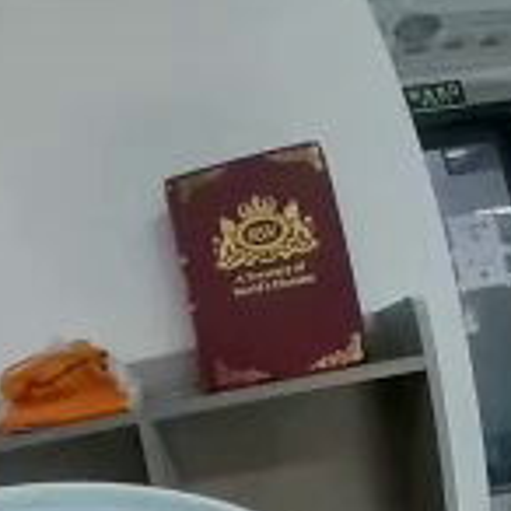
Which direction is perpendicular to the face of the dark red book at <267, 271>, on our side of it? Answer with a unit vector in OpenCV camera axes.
x=-0.06, y=-0.23, z=-0.97
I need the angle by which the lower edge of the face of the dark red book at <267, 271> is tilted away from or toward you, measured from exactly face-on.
12 degrees toward me
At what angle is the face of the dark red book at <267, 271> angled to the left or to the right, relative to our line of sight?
2 degrees to the left
